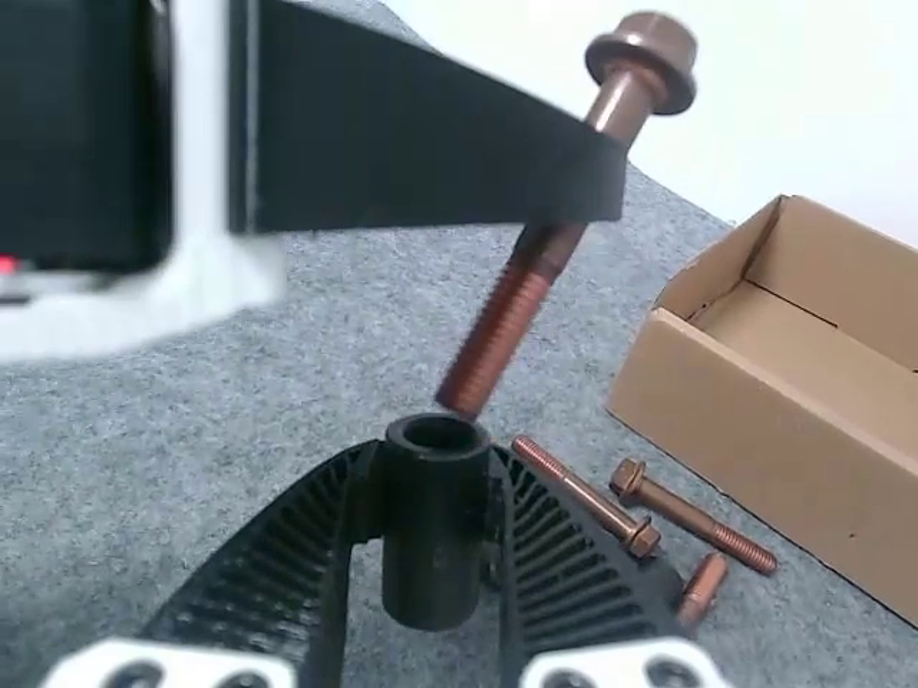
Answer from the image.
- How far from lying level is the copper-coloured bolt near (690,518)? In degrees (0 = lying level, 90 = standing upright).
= 7°
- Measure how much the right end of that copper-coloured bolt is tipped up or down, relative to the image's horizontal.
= 31° down
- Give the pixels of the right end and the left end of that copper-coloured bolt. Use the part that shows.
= (776,568) and (613,472)
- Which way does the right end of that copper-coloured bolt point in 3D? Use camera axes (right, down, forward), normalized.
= x=0.85, y=0.50, z=-0.15
